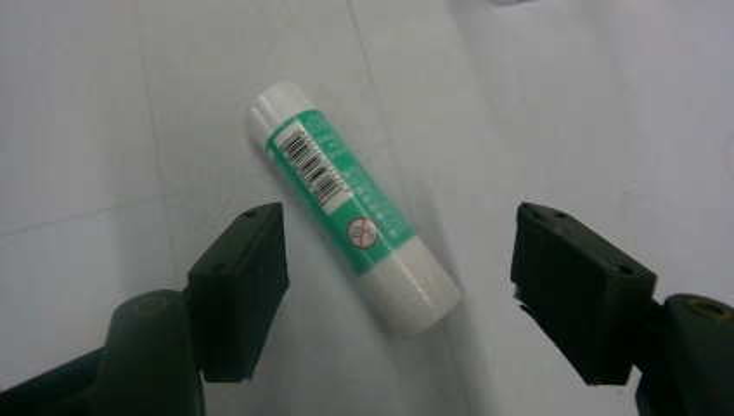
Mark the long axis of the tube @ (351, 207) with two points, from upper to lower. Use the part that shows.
(266, 89) and (434, 324)
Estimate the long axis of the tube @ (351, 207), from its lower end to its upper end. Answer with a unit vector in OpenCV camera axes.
[-0.58, -0.81, 0.11]
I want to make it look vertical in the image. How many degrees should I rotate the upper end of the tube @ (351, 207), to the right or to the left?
turn it right by 36 deg
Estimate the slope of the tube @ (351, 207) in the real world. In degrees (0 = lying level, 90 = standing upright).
1 deg
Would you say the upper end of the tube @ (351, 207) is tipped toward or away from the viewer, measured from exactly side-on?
away
